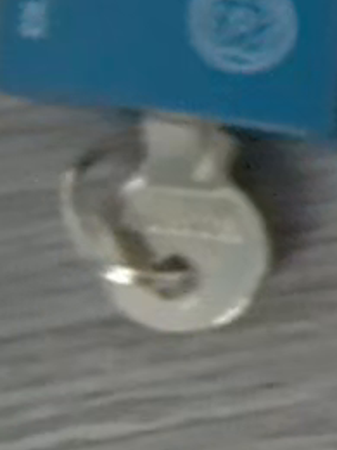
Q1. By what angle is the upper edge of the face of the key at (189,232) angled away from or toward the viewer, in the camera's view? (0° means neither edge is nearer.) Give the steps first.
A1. Normal (right, down, forward): [-0.56, -0.03, -0.83]
Result: 2° away

